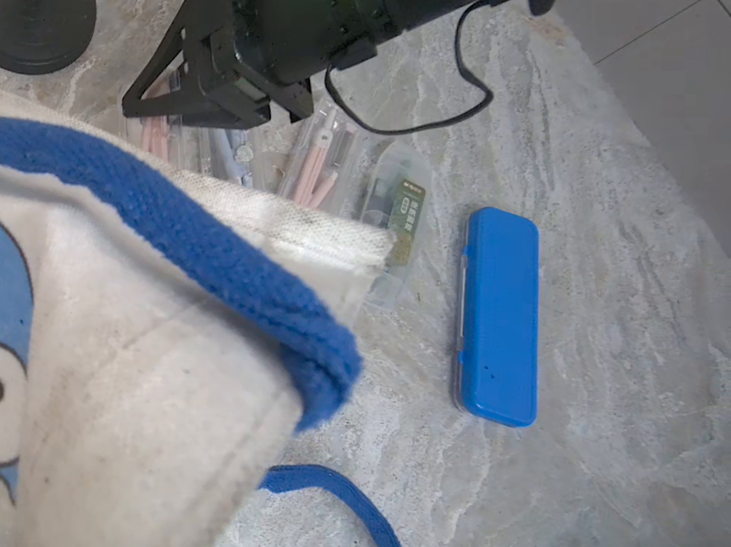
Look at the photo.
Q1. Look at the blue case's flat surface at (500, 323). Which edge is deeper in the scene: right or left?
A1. The right edge.

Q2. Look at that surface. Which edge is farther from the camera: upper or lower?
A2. The upper edge.

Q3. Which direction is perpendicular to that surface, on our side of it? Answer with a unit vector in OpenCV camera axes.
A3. [0.60, -0.28, -0.75]

